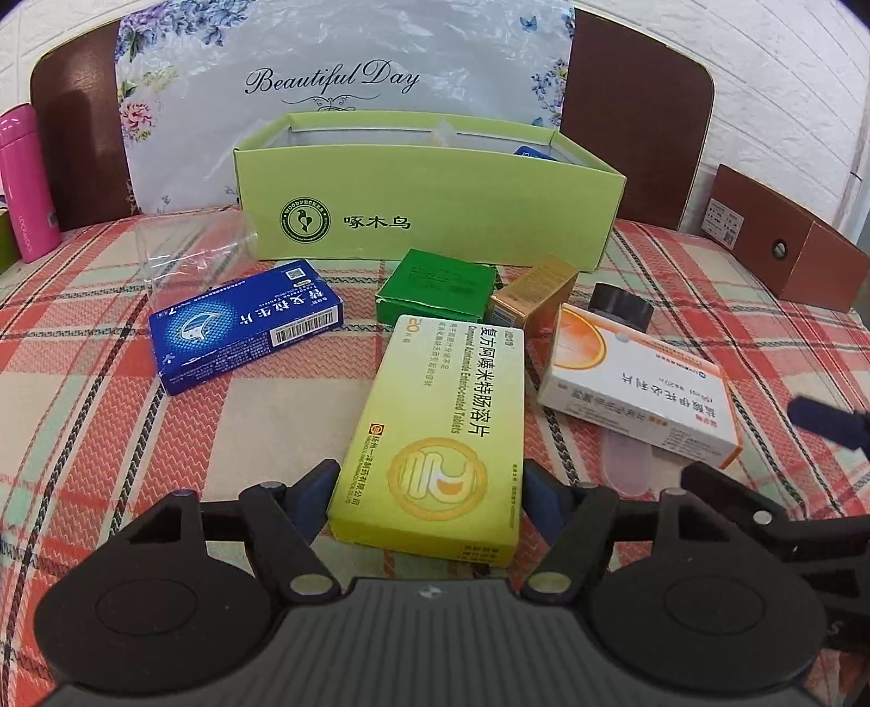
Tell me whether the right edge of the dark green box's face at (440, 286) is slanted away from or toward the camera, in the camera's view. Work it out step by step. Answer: Normal (right, down, forward): [0.10, -0.72, -0.69]
Result: Away from the camera.
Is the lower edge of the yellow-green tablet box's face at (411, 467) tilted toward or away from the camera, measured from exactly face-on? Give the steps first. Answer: Normal (right, down, forward): [0.02, -0.70, -0.71]
Result: Toward the camera.
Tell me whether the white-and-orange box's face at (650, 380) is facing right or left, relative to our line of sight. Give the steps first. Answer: Normal (right, down, forward): [0.12, -0.73, -0.67]
Result: Right.
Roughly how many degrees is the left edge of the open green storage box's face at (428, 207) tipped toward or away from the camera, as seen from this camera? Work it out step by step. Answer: Normal (right, down, forward): [0.09, 0.69, -0.72]
Result: 5 deg toward the camera.
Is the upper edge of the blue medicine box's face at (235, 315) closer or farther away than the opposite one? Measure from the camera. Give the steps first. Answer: Normal (right, down, forward): [0.13, -0.70, -0.70]
Result: Farther away.
